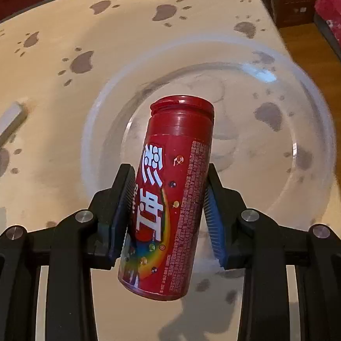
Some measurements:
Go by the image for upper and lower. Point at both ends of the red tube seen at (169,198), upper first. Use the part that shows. (187,95) and (149,298)
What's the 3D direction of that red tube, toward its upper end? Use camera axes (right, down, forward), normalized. [0.18, -0.98, 0.11]
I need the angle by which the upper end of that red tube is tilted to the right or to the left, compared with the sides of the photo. to the right by 11 degrees
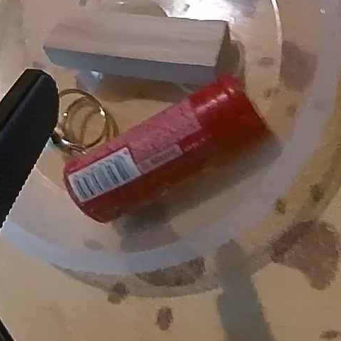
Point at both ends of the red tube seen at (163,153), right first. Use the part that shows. (251,99) and (73,202)
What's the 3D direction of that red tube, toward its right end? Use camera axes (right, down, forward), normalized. [0.82, -0.50, -0.28]
